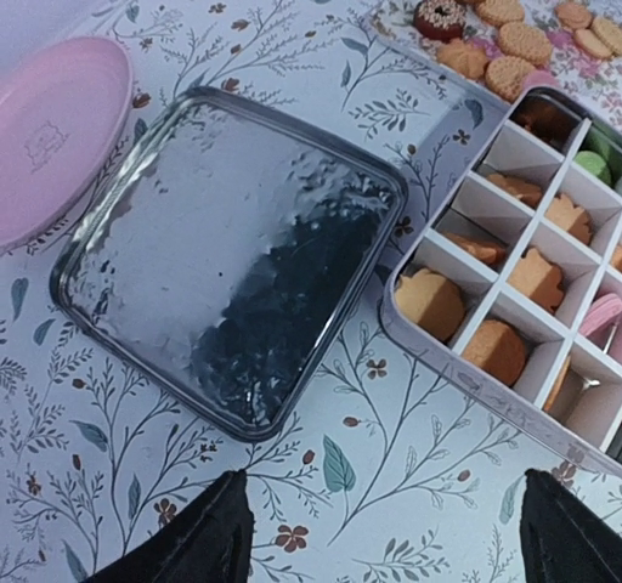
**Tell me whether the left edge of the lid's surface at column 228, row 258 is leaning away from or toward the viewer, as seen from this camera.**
away

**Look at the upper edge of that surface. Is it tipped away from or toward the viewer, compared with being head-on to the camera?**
away

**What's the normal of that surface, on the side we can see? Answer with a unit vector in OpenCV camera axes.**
x=-0.09, y=-0.25, z=-0.96

